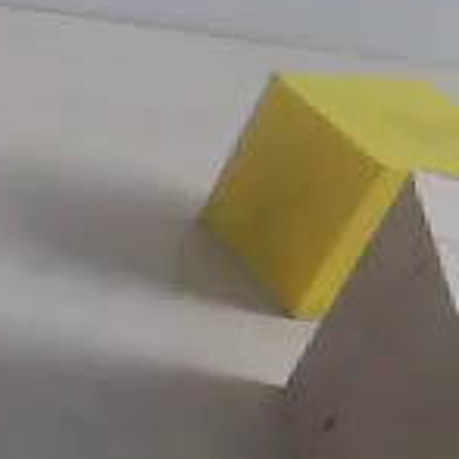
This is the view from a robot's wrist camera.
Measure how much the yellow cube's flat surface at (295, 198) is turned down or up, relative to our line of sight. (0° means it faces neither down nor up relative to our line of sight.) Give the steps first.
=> Normal (right, down, forward): x=-0.78, y=-0.02, z=-0.63
Result: 2° up
